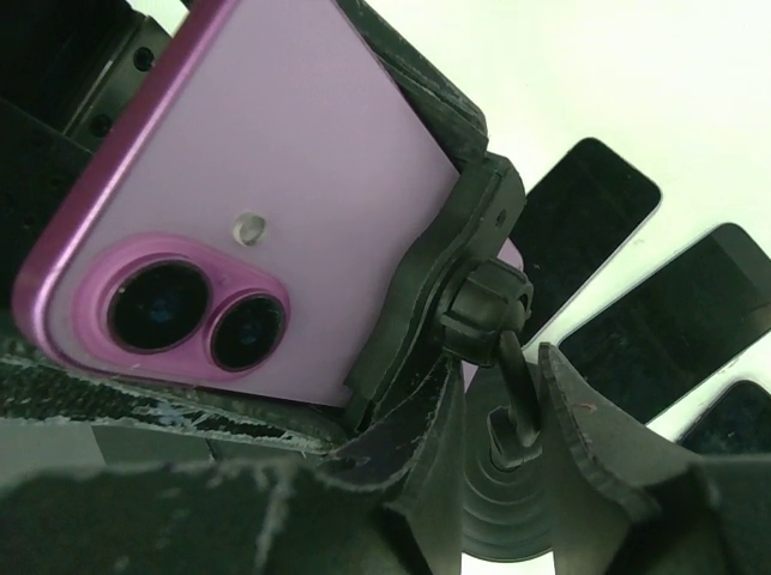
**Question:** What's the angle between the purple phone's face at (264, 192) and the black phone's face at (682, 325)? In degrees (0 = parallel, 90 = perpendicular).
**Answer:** 73 deg

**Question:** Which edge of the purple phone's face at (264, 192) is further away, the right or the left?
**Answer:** the right edge

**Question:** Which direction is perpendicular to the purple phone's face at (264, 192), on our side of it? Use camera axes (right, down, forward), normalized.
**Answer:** [0.72, 0.29, -0.63]

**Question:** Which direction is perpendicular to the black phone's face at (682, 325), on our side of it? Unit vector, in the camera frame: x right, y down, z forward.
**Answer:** [-0.31, -0.24, -0.92]

